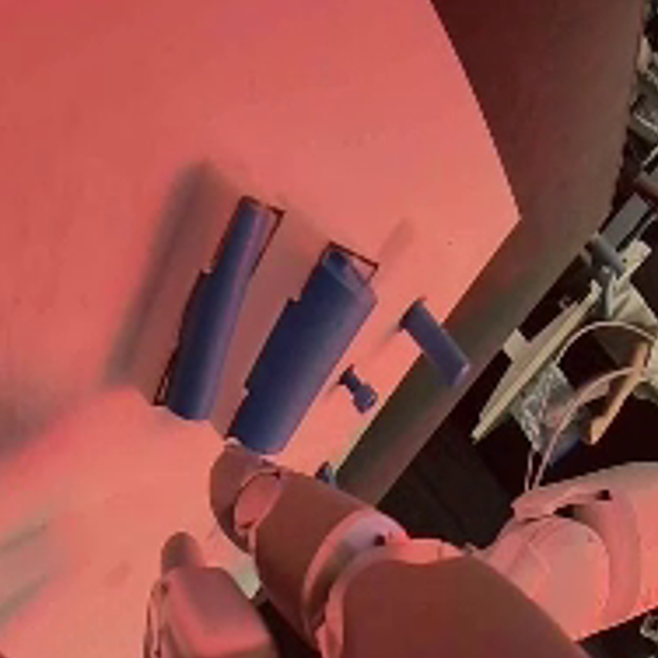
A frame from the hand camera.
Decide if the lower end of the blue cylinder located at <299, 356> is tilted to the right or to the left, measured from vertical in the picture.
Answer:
Left
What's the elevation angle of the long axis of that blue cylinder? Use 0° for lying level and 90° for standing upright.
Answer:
0 deg
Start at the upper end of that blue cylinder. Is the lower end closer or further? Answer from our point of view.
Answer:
Further
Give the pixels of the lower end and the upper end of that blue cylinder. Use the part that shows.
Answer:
<248, 447> and <355, 265>
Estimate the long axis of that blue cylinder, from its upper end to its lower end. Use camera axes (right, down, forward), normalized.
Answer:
x=-0.58, y=0.76, z=0.28
